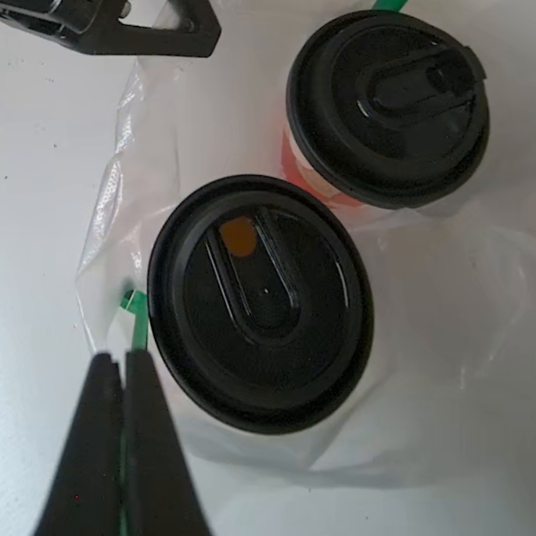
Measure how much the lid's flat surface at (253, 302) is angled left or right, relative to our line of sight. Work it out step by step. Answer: Normal (right, down, forward): [0.30, -0.13, -0.94]
Result: 16° right
